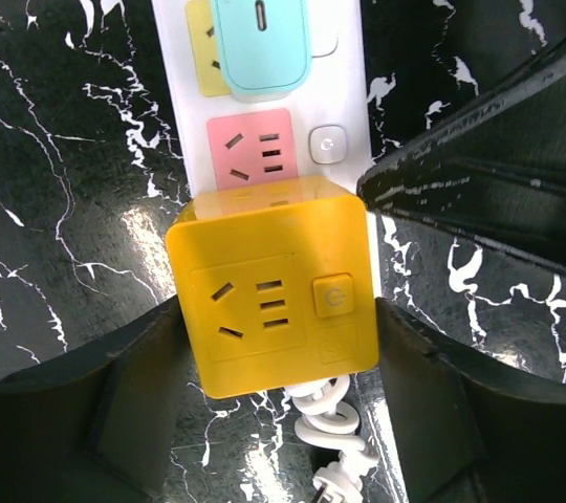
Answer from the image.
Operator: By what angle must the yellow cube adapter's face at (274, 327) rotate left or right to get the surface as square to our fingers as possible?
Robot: Turn it left by 7°
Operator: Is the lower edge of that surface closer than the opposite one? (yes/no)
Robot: No
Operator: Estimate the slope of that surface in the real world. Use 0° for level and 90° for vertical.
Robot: 1°
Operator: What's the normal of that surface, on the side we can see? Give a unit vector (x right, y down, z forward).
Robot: x=0.09, y=0.25, z=-0.96
